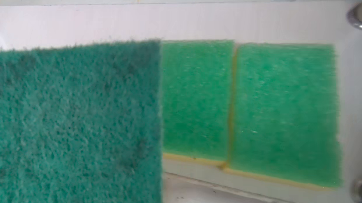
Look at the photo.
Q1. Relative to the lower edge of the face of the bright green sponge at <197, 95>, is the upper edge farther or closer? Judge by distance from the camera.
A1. farther

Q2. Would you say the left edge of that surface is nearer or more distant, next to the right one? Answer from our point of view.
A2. nearer

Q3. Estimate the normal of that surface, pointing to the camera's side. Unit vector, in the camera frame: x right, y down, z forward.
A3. (0.16, -0.47, -0.87)

